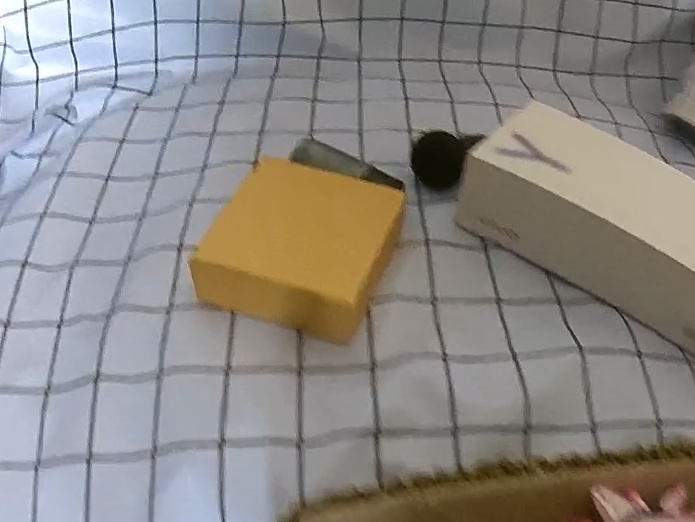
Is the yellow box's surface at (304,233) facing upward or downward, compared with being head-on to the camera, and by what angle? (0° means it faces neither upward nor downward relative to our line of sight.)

43 degrees upward.

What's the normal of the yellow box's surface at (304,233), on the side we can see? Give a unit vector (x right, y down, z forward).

[0.04, -0.65, -0.76]

